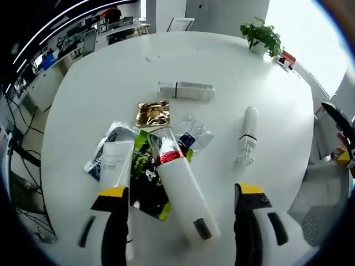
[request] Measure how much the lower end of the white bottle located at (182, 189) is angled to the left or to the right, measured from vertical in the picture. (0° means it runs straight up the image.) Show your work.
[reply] Ends: lower (210, 245); upper (157, 129)
Result: to the right by 24°
